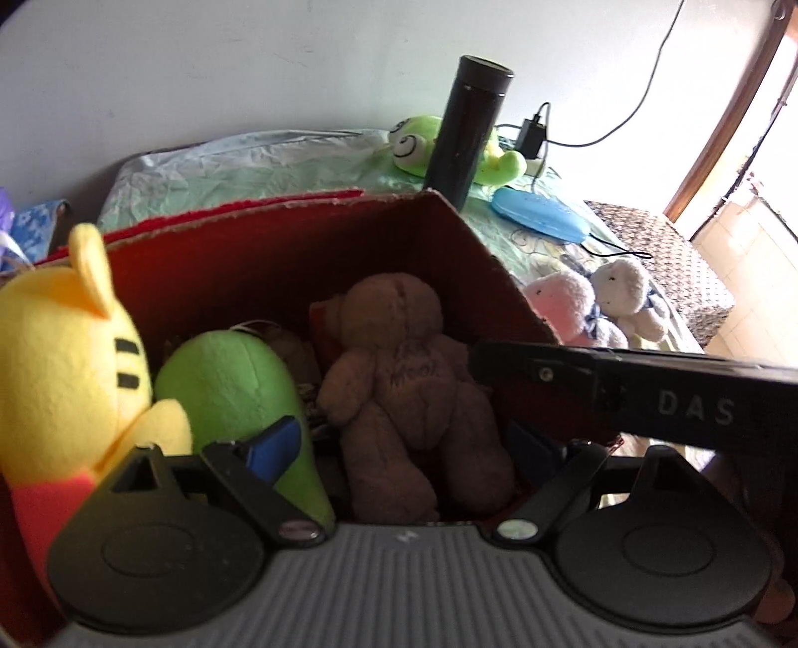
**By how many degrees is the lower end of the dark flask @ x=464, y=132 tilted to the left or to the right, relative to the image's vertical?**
17° left.

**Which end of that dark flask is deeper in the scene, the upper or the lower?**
Lower.

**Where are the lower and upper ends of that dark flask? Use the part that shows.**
x=442, y=205 and x=486, y=60

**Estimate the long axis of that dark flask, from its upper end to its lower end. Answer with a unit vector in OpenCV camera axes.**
x=-0.17, y=0.62, z=0.77

